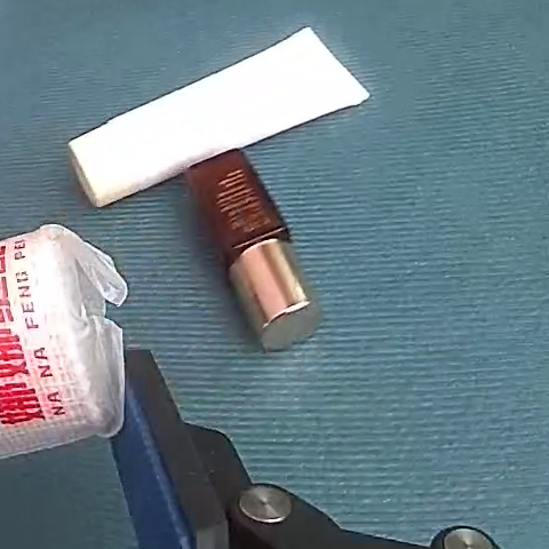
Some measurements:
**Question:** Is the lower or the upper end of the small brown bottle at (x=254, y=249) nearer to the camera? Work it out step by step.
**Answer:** Ends: upper (x=212, y=156); lower (x=293, y=343)
Axis, lower to upper (right, down, forward): [-0.36, -0.81, 0.47]
Result: the lower end

